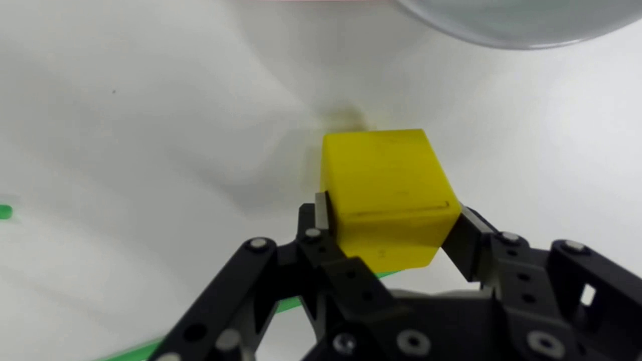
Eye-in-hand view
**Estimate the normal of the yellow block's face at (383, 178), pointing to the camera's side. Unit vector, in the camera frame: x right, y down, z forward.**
(0.02, -0.67, -0.74)

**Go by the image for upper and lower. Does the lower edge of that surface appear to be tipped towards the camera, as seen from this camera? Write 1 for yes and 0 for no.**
1

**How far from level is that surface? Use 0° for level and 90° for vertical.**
67°.

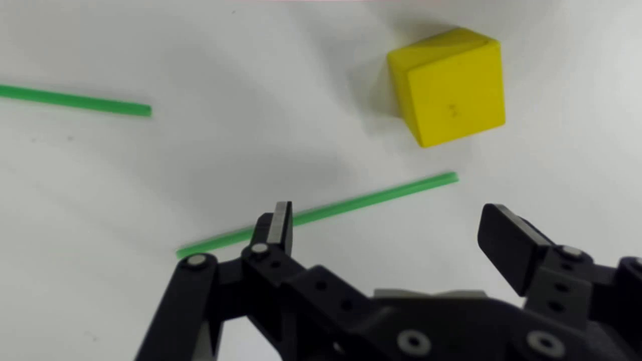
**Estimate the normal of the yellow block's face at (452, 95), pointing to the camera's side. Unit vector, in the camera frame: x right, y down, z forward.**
(0.01, 0.47, -0.88)

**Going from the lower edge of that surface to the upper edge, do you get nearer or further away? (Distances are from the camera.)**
Nearer.

